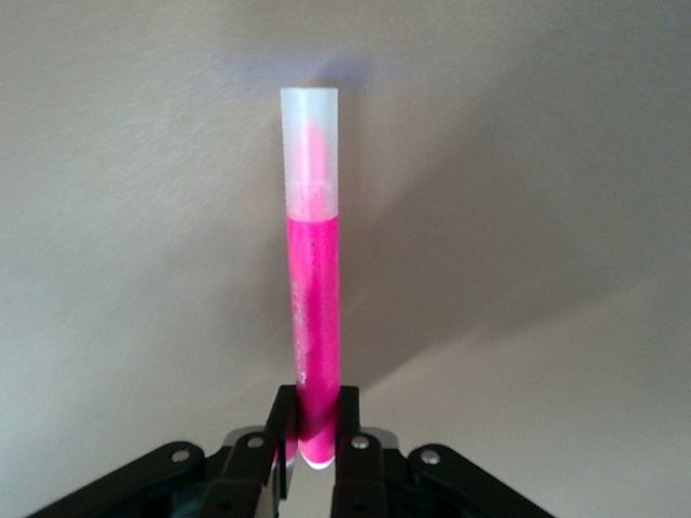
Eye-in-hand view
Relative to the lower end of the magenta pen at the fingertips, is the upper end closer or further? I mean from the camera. closer
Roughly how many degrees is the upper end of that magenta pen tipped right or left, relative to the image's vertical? left by 2 degrees
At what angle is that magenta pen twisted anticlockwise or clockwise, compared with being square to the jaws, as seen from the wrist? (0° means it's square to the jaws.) 0 degrees
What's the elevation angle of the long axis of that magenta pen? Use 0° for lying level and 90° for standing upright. 6 degrees
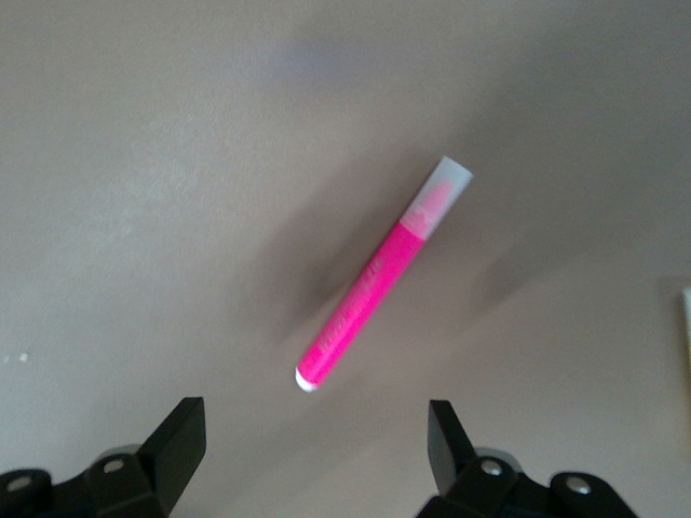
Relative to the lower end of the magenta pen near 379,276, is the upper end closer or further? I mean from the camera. closer
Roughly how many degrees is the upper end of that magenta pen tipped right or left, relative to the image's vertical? right by 35 degrees
